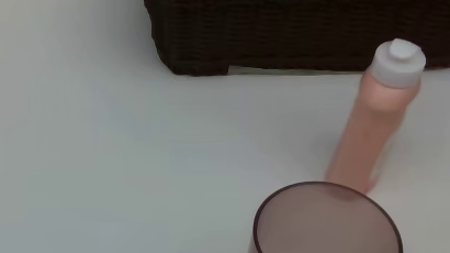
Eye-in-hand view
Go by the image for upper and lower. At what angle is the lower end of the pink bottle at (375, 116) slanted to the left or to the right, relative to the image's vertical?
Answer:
24° to the left
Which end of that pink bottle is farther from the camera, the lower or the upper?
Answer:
the lower end
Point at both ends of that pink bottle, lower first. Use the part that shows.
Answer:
(344, 186) and (409, 41)
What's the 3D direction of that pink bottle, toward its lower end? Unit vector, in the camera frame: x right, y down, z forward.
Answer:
(-0.13, 0.69, 0.71)
